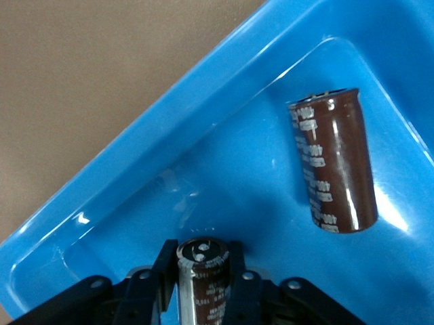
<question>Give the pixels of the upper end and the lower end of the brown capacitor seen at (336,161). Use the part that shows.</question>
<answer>(325,92) and (347,232)</answer>
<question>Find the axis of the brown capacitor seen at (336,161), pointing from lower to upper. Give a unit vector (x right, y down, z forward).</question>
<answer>(-0.25, -0.94, -0.22)</answer>
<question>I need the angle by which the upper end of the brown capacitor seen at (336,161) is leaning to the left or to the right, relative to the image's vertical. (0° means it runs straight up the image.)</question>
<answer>9° to the left</answer>
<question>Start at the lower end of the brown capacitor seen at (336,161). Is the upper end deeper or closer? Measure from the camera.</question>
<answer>closer</answer>
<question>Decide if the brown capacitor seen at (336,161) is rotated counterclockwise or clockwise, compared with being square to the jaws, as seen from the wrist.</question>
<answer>counterclockwise</answer>
